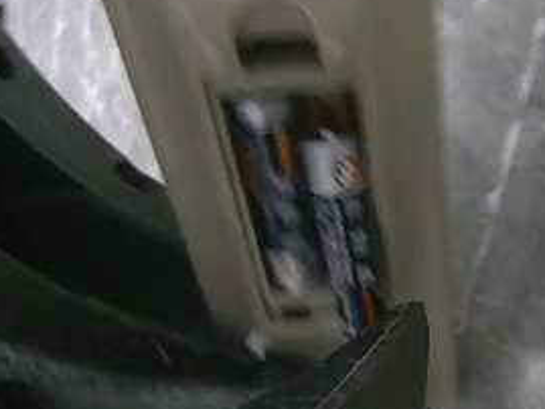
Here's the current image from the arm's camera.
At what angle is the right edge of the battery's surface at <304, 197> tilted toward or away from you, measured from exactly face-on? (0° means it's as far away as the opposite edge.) 14° toward.
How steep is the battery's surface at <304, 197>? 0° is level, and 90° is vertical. 54°.
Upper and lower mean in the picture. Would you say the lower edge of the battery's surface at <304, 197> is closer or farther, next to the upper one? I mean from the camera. Farther.
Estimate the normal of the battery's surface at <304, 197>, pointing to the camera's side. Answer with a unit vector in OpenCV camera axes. x=-0.22, y=0.60, z=-0.77
